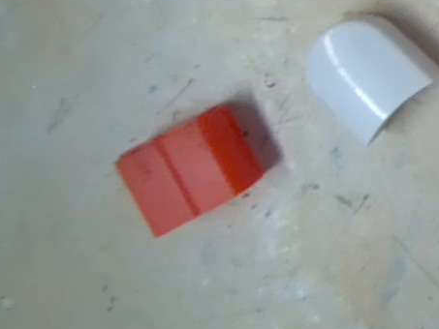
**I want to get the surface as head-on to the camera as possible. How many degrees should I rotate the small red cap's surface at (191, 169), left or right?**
turn it right by 28 deg

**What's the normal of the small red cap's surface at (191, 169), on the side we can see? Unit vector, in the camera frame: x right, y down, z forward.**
[-0.43, 0.29, -0.86]

